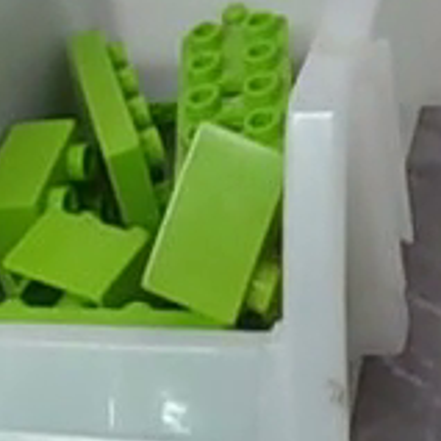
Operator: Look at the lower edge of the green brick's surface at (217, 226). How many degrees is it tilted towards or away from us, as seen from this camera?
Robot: 1 degree away
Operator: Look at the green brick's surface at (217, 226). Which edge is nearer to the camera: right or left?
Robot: right
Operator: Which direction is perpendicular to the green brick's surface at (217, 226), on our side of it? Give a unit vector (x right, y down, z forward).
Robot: [-0.17, 0.01, -0.99]
